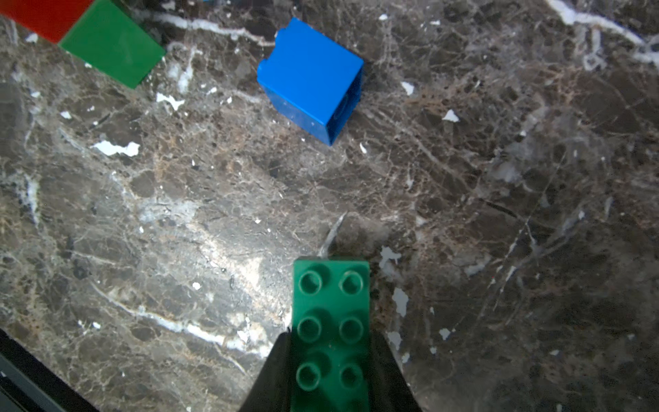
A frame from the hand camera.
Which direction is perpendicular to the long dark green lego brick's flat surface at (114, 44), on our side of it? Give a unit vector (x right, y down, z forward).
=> [0.67, 0.74, -0.08]
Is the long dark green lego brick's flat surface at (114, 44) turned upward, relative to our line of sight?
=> no
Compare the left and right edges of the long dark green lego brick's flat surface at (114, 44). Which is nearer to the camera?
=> the left edge
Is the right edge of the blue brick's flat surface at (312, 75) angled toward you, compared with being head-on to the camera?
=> yes
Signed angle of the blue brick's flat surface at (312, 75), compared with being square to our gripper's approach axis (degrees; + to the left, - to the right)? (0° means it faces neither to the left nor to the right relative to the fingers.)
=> 5
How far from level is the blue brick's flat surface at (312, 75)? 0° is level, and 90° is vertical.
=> 0 degrees
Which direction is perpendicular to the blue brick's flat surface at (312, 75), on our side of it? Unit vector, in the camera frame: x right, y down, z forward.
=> [-0.07, -0.03, -1.00]
